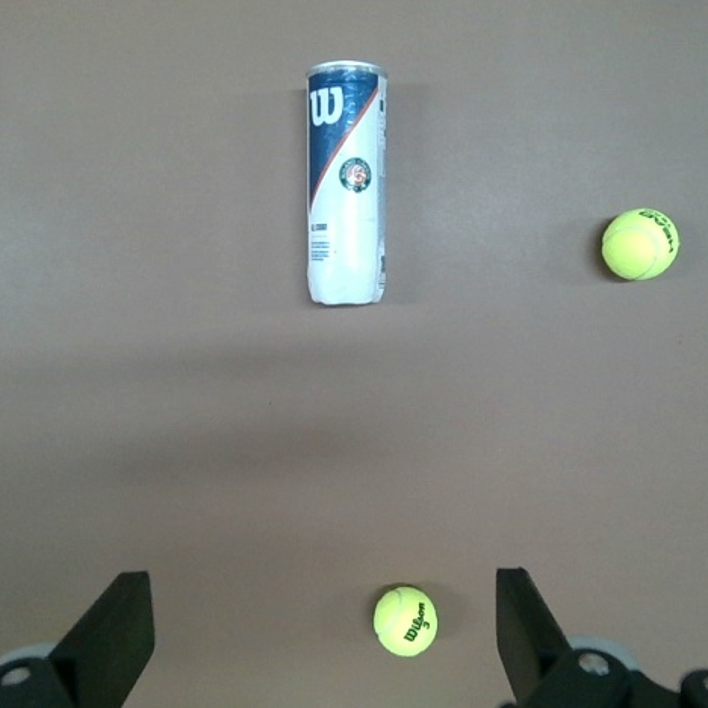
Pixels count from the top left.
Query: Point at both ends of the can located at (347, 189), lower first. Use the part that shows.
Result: (346, 305) and (347, 61)
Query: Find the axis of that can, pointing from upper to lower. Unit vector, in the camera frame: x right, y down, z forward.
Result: x=-0.01, y=0.98, z=0.18
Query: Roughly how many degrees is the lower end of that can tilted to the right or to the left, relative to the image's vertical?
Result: 0°.
